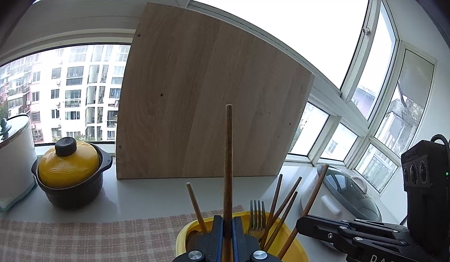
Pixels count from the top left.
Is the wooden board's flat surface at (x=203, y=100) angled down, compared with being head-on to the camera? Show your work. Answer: Normal (right, down, forward): x=0.46, y=0.32, z=-0.83
Result: yes
